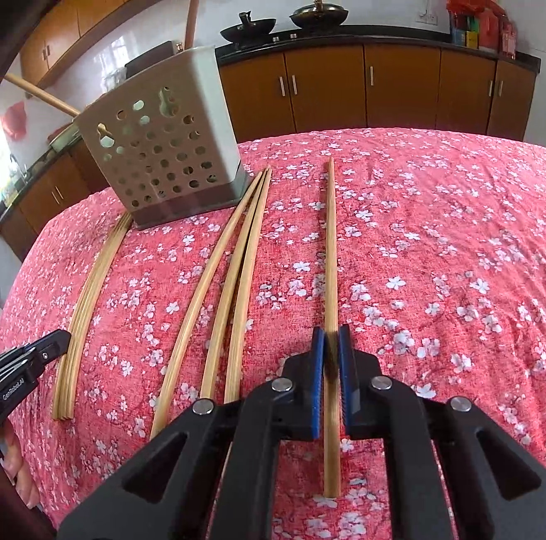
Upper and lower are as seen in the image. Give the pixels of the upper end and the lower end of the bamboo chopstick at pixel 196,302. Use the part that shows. 262,170 and 156,440
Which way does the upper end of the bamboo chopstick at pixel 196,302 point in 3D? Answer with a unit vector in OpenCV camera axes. x=0.23, y=-0.78, z=0.58
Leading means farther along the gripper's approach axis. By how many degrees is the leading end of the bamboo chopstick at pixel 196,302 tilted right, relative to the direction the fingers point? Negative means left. 7
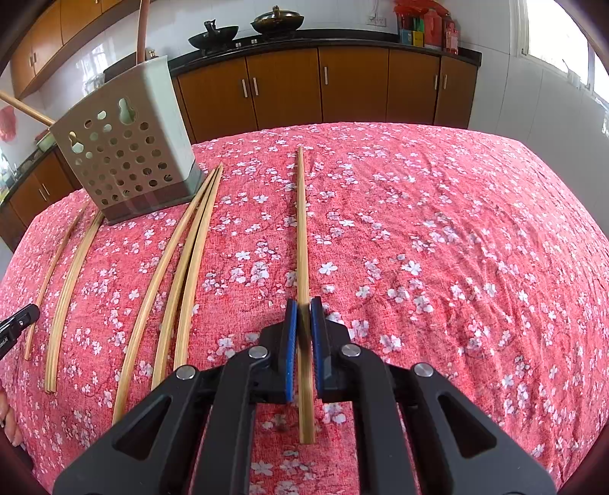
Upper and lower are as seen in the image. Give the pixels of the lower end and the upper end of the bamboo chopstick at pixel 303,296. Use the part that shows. 306,443 and 300,146
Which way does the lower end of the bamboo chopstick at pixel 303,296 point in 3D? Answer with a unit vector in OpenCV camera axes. x=0.02, y=0.76, z=-0.65
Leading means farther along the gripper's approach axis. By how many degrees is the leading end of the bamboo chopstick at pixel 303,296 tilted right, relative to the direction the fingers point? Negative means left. -1
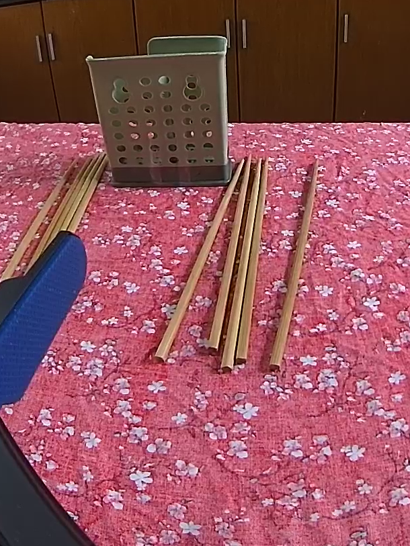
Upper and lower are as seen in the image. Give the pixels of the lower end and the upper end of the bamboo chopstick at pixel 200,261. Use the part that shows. 159,361 and 241,160
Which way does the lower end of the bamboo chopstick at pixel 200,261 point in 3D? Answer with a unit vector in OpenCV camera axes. x=-0.26, y=0.69, z=-0.67
